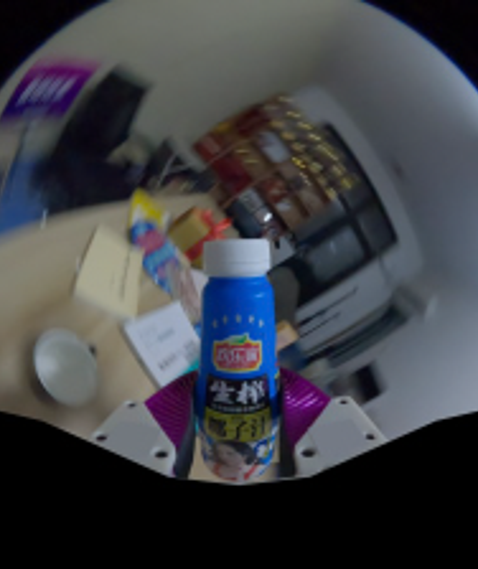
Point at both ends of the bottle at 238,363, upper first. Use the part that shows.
240,239 and 236,481
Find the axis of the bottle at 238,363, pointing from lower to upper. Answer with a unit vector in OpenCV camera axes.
(0.02, -1.00, 0.06)
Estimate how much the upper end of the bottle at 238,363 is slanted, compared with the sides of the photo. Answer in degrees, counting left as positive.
-1
